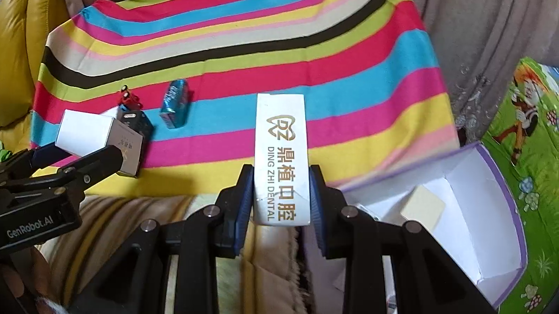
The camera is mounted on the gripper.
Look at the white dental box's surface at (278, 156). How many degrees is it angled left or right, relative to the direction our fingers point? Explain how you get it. Normal (right, down, forward): x=0.02, y=-0.26, z=-0.97
Fingers: x=0.01, y=-0.44, z=0.90
Result: 2° right.
